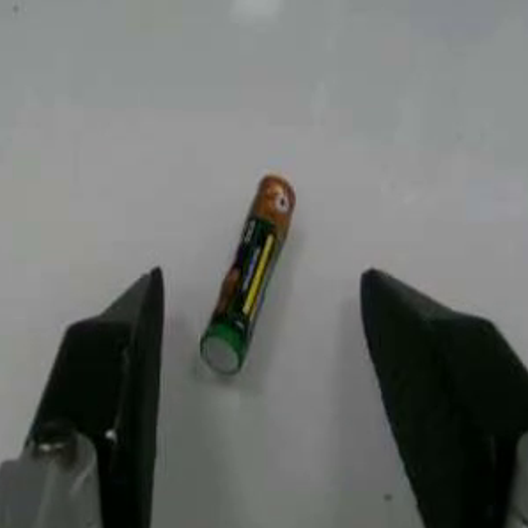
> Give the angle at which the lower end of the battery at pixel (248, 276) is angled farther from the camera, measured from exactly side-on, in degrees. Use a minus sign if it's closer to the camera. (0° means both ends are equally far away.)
-39
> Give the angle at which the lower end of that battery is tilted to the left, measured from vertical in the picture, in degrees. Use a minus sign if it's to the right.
20
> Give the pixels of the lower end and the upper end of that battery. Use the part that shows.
(214, 371) and (283, 179)
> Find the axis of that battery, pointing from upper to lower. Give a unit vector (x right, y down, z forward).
[-0.32, 0.70, -0.63]
